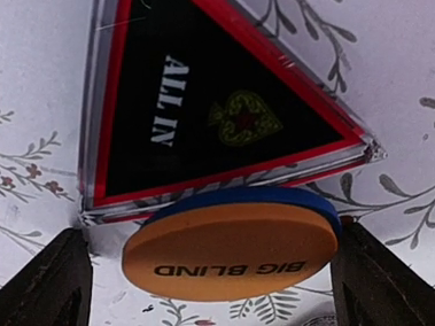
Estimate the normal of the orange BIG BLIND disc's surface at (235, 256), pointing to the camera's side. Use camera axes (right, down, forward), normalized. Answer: x=0.06, y=0.69, z=-0.72
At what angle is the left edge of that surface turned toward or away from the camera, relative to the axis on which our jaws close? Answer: Toward the camera by 2 degrees
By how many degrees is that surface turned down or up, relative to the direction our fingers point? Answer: Down by 2 degrees
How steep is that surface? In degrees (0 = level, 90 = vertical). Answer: 6 degrees
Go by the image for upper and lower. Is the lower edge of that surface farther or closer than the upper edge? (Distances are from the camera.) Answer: Farther
